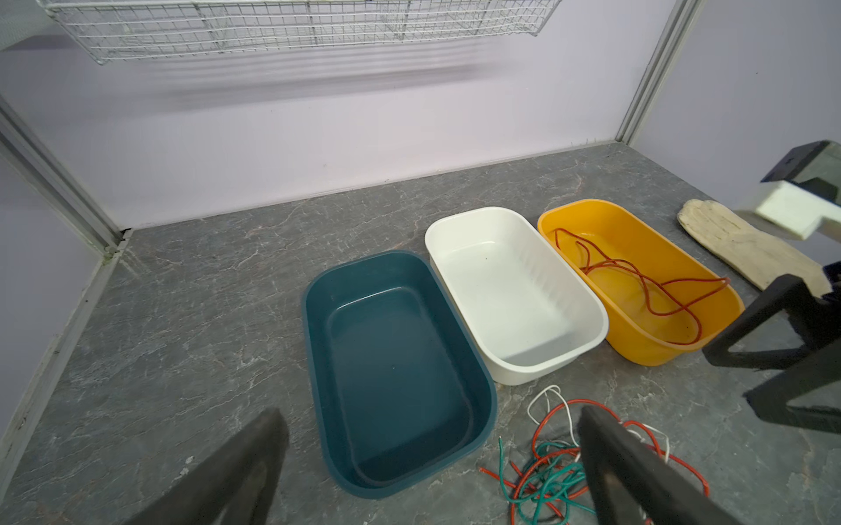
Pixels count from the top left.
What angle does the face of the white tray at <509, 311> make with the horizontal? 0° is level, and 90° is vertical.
0 degrees

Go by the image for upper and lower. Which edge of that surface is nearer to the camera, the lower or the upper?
lower

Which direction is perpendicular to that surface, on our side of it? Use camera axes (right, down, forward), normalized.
[0.00, -0.69, -0.73]

